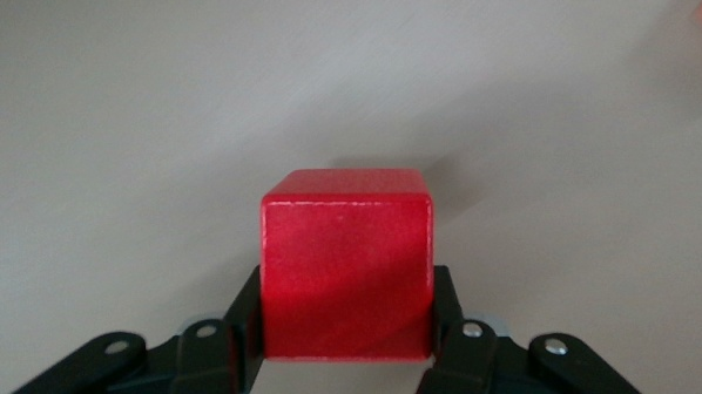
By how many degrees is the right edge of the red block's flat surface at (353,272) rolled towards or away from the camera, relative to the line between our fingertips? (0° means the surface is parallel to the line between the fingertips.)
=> towards by 1 degree
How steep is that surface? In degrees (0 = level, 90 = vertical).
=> 3 degrees
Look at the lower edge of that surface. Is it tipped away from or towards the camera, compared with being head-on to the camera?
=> away
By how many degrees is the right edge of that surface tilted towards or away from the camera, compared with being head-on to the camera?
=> towards by 4 degrees
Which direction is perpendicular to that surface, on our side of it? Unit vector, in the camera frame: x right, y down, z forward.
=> (-0.07, 0.19, -0.98)
